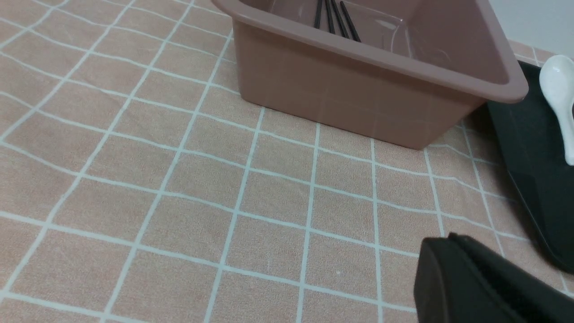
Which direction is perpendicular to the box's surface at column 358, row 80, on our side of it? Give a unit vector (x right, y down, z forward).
x=-0.18, y=0.85, z=-0.49
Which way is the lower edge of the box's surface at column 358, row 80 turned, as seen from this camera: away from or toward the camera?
away
